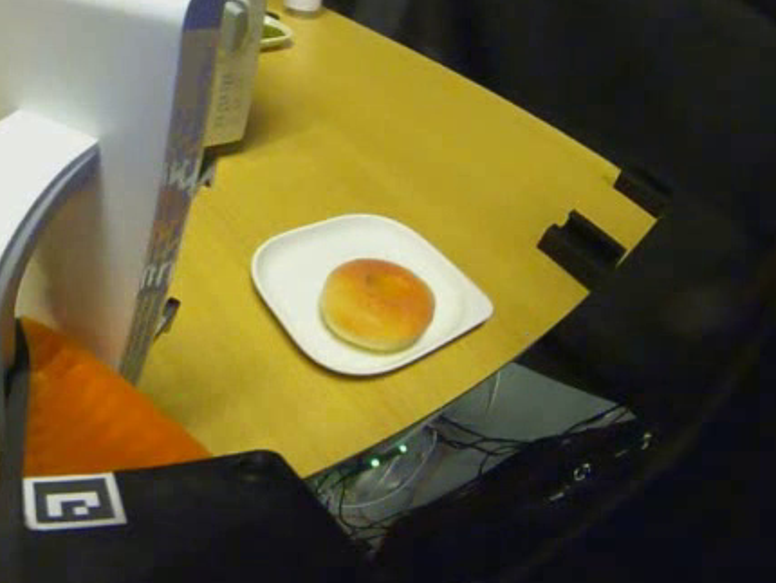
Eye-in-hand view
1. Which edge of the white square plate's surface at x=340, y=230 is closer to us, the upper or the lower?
Lower.
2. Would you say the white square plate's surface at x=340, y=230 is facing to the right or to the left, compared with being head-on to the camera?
Right.
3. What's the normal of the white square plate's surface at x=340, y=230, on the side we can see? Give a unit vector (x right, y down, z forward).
x=0.35, y=-0.64, z=-0.68
